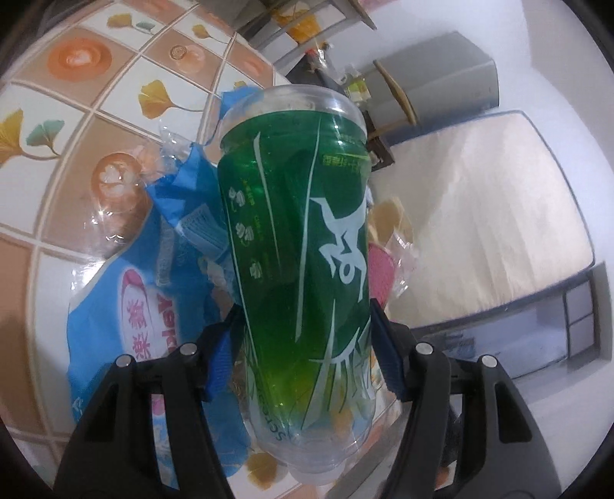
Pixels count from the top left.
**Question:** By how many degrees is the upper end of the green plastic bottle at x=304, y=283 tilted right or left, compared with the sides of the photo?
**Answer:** 5 degrees left

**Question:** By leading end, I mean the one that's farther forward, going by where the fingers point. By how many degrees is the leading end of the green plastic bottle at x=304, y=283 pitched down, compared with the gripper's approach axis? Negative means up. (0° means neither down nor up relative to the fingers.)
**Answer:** -75

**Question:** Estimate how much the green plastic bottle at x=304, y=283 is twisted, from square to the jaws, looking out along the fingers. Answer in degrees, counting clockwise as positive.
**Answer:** -5

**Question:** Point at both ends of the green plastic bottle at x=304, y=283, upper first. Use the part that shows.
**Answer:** x=289, y=82 and x=322, y=480

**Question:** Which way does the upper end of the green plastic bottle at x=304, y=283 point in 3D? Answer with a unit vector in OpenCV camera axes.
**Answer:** (-0.08, -1.00, -0.02)

